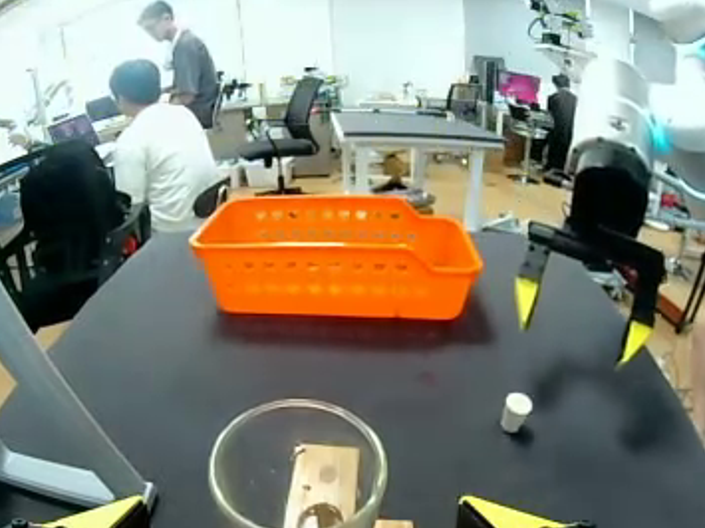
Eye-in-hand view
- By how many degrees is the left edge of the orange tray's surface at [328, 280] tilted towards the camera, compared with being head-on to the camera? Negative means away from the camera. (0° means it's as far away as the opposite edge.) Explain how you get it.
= Normal (right, down, forward): x=-0.06, y=0.58, z=-0.81
Result: -7
